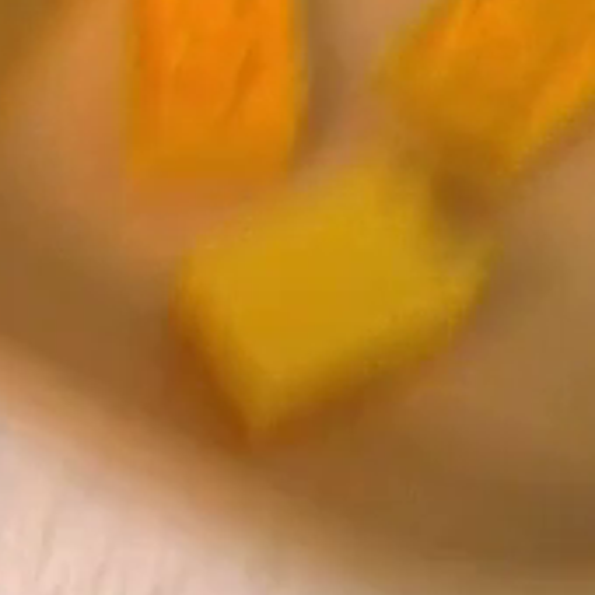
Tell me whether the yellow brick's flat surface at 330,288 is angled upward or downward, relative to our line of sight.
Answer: Up.
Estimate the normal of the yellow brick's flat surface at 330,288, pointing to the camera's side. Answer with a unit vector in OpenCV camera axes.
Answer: (0.08, -0.36, -0.93)
